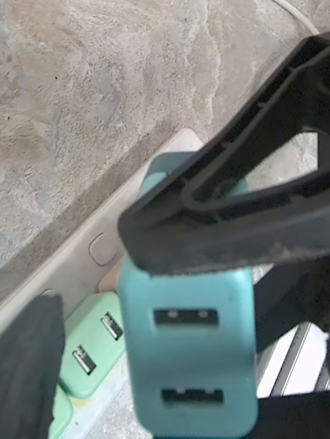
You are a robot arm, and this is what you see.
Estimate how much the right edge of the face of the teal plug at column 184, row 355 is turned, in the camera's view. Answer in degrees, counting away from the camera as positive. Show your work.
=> Normal (right, down, forward): [-0.07, 0.53, -0.85]
Result: -2
